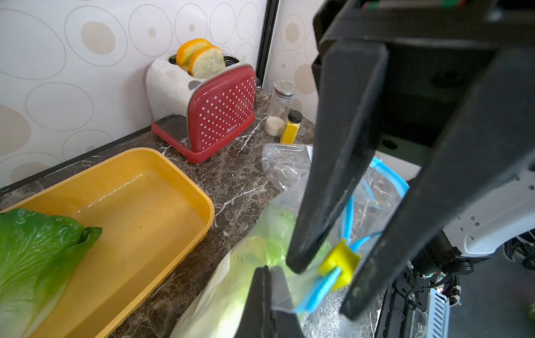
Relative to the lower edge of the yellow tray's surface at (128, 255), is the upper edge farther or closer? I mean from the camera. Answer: farther
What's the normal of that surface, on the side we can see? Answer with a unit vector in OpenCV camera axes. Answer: (0.22, -0.61, -0.76)
